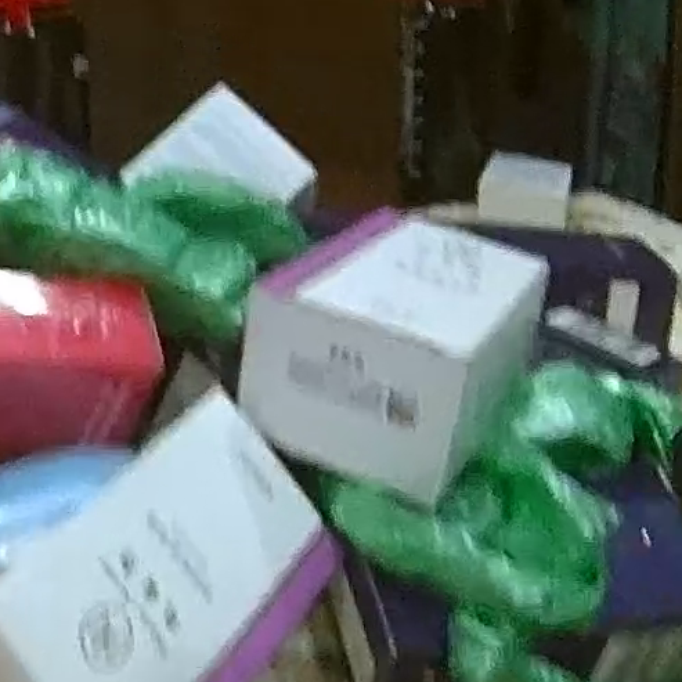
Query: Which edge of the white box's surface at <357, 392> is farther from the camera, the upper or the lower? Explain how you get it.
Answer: Normal (right, down, forward): x=-0.37, y=0.24, z=-0.90
Result: the lower edge
